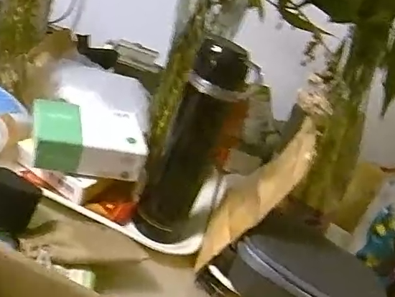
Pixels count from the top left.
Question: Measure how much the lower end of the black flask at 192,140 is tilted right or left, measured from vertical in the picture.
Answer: left by 22°

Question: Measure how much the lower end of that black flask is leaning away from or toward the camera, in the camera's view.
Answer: away from the camera by 23°

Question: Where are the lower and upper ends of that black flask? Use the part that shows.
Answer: 148,237 and 229,40

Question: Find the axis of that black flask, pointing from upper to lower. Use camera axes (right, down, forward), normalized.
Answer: x=-0.39, y=0.83, z=0.39

